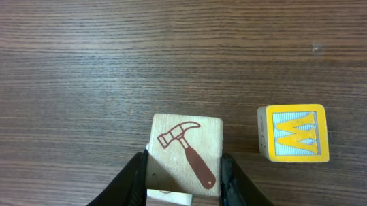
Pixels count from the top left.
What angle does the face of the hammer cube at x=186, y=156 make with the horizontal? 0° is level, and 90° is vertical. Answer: 15°
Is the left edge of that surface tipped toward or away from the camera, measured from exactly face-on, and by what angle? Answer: away from the camera by 2°
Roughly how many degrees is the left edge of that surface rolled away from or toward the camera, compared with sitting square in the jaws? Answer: away from the camera by 2°
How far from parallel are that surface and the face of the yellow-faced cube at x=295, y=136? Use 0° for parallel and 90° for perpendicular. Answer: 16°
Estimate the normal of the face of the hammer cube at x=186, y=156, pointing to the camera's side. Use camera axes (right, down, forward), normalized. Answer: (-0.04, -0.30, -0.95)
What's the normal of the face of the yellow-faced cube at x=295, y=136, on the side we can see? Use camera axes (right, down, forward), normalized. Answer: (-0.18, -0.06, -0.98)
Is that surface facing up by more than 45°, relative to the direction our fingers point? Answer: nope
